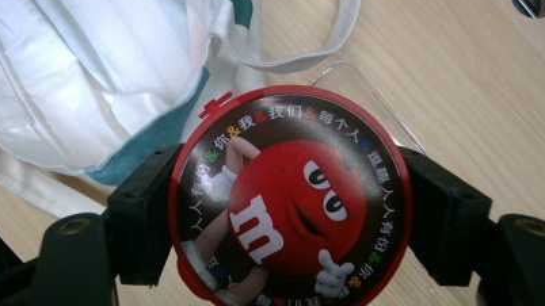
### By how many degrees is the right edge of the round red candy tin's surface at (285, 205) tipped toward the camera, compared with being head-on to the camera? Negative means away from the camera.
-5

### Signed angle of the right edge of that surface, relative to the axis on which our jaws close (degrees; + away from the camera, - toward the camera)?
-1

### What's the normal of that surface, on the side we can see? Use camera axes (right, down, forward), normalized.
x=0.05, y=0.04, z=-1.00

